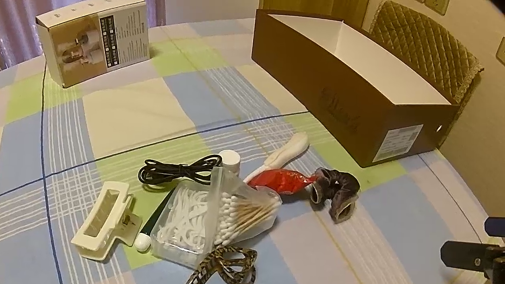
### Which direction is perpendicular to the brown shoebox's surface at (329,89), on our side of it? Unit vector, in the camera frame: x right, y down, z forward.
[-0.87, 0.22, -0.44]

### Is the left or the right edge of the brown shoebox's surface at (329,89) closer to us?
Right.

